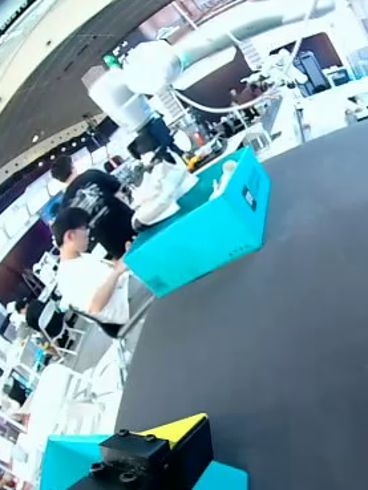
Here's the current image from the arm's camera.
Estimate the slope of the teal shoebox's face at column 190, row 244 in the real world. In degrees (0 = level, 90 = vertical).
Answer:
89 degrees
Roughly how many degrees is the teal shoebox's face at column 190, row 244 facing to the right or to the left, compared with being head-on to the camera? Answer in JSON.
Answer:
{"direction": "left", "degrees": 17}
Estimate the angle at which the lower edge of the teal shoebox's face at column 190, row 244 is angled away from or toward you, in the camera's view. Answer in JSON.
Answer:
{"direction": "away", "degrees": 36}
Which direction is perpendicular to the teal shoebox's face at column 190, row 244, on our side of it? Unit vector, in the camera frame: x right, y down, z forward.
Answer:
[-0.25, 0.58, -0.78]
